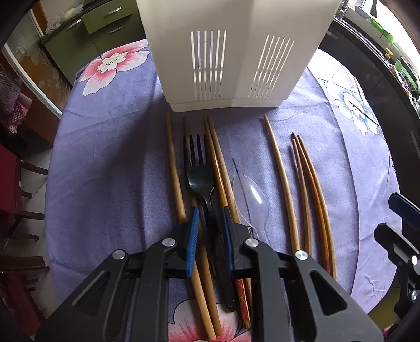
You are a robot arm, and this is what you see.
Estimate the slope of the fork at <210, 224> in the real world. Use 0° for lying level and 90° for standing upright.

1°

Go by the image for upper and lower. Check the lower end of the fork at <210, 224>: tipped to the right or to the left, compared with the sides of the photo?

To the right

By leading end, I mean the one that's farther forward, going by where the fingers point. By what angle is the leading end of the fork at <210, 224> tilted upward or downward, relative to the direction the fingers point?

59° upward

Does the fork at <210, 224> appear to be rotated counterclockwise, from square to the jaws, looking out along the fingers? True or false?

True

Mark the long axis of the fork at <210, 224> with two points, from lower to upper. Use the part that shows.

<234, 311> and <189, 134>

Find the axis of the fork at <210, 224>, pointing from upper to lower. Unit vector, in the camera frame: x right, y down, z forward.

[0.24, 0.93, -0.26]

